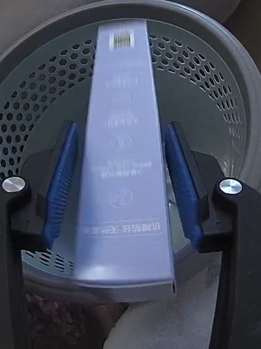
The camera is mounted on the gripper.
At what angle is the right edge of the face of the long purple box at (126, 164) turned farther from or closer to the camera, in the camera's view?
4 degrees farther

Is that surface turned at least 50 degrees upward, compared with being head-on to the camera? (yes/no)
no

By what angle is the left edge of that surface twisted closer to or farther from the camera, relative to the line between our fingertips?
2 degrees closer

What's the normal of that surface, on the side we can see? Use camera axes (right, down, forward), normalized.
(0.07, -0.53, -0.85)

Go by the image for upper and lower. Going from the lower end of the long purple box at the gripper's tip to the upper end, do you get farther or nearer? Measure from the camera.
farther

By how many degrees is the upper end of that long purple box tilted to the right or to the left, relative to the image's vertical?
2 degrees left

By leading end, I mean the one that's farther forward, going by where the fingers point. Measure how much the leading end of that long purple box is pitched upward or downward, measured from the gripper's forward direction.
20 degrees up

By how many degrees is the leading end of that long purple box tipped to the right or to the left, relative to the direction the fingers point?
2 degrees left

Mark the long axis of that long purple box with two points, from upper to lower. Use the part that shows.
(118, 21) and (129, 301)

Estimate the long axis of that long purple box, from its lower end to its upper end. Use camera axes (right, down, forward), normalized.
(-0.05, -0.85, 0.53)

